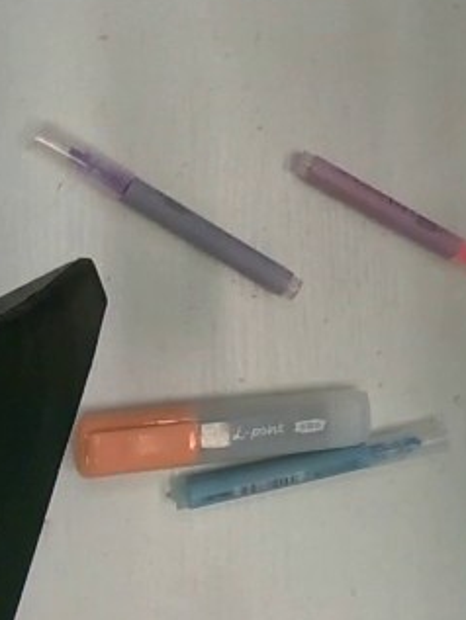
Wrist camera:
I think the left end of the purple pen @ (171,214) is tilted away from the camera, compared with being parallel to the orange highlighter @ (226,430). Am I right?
yes
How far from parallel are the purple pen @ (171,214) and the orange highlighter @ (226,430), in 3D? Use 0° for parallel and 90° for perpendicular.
34 degrees
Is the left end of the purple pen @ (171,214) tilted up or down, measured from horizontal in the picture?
up
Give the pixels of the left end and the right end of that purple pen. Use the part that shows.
(36,132) and (298,292)
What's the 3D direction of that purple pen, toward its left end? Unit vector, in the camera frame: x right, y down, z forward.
x=-0.84, y=-0.50, z=-0.19
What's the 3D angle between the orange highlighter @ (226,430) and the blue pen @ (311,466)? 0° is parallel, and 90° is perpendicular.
5 degrees
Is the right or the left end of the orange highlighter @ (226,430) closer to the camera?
left
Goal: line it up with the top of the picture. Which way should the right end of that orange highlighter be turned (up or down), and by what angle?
turn it down by 7 degrees
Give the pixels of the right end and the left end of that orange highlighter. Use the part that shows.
(370,411) and (74,450)
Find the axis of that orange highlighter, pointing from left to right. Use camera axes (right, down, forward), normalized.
x=0.96, y=-0.06, z=0.27
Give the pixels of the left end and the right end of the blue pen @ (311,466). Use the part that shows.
(170,499) and (447,434)
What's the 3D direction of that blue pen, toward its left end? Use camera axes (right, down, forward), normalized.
x=-0.96, y=0.13, z=-0.24
